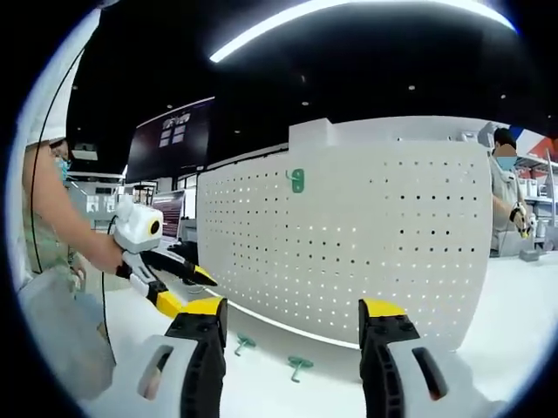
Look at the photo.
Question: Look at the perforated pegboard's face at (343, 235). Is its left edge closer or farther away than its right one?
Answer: farther away

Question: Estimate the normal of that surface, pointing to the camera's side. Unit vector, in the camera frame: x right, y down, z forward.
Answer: x=-0.58, y=-0.01, z=-0.81

